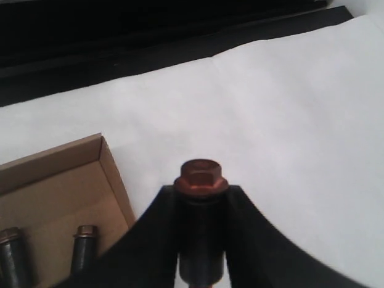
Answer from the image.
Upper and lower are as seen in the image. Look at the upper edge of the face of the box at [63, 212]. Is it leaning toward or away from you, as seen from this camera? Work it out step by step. Normal (right, down, forward): (0.35, -0.36, -0.86)
Result: away from me
